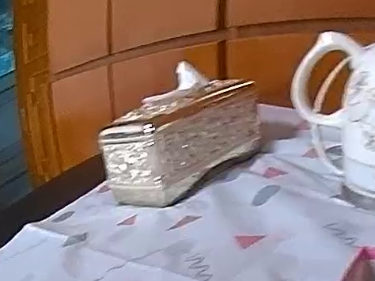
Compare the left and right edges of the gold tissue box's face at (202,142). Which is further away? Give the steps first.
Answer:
Normal (right, down, forward): [0.62, 0.04, -0.78]
Result: The right edge
